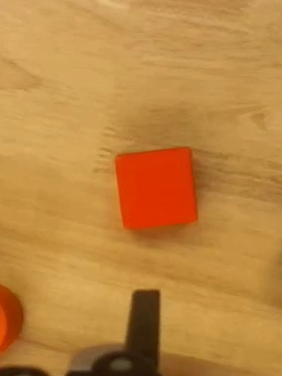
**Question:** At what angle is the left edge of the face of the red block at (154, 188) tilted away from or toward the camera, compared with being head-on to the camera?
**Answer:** away from the camera by 1°

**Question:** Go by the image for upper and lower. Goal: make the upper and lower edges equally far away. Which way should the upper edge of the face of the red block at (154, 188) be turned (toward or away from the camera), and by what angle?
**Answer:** turn it away from the camera by 2°

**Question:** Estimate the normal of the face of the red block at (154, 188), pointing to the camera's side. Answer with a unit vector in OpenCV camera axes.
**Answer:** x=-0.04, y=0.03, z=-1.00

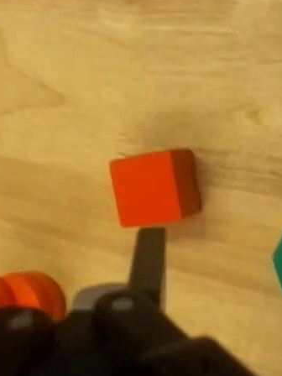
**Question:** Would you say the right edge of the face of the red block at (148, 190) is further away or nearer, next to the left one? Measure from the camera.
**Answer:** nearer

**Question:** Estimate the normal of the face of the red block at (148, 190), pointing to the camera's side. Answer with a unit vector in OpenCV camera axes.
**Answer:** x=-0.40, y=0.09, z=-0.91

